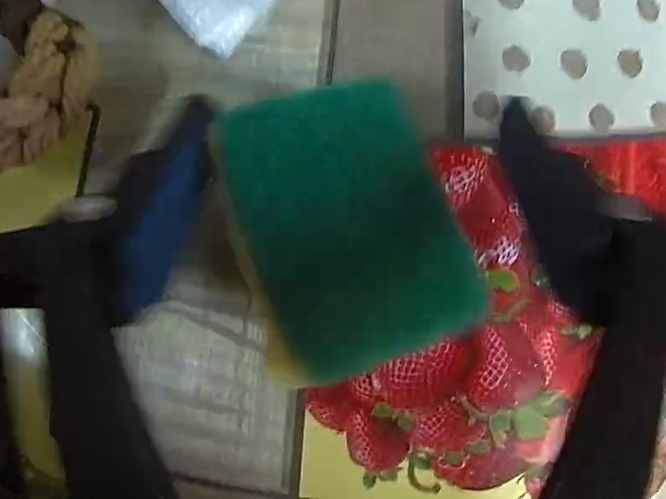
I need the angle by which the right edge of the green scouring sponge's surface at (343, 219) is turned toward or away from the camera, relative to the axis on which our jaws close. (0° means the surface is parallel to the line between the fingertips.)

away from the camera by 3°

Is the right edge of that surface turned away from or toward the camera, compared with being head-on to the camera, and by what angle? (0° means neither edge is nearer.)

away from the camera by 2°

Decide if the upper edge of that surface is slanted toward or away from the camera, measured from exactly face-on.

away from the camera

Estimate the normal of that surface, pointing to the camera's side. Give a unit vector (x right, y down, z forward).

x=0.02, y=-0.12, z=-0.99

